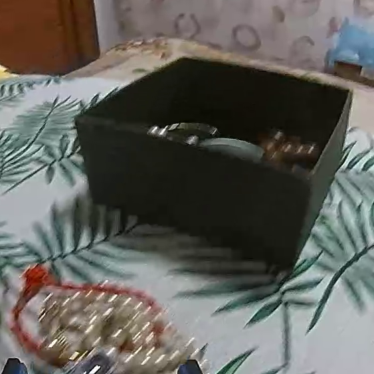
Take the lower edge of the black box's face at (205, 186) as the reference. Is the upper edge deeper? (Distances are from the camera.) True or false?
false
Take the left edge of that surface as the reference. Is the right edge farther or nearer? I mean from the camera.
nearer
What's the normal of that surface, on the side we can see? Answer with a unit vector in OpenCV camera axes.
[-0.48, 0.51, -0.72]
